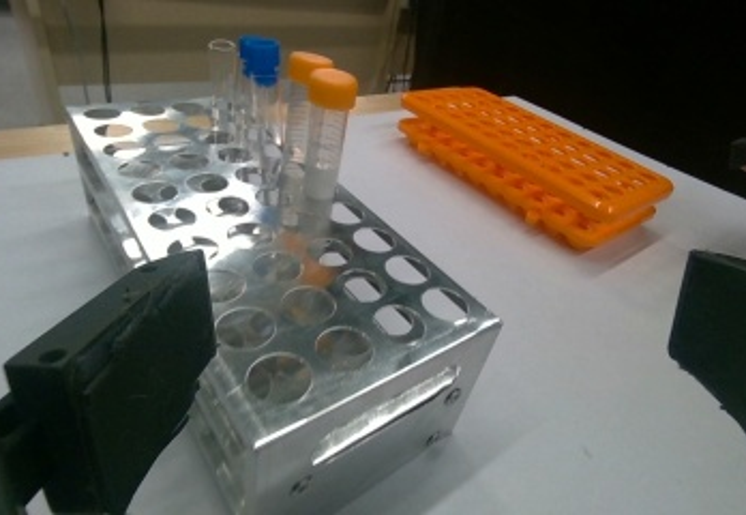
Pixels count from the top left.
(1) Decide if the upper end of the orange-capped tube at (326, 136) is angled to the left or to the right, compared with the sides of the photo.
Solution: right
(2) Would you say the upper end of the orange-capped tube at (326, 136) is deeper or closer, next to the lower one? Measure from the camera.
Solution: closer
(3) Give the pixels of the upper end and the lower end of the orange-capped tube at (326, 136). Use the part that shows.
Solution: (336, 69) and (317, 199)
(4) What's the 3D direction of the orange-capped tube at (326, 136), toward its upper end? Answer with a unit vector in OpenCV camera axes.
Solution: (0.20, -0.73, -0.65)
